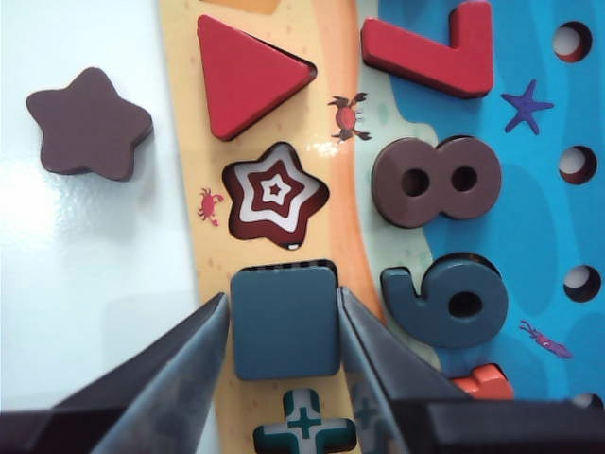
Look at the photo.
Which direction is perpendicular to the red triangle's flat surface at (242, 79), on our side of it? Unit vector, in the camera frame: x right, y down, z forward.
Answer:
x=-0.05, y=0.13, z=-0.99
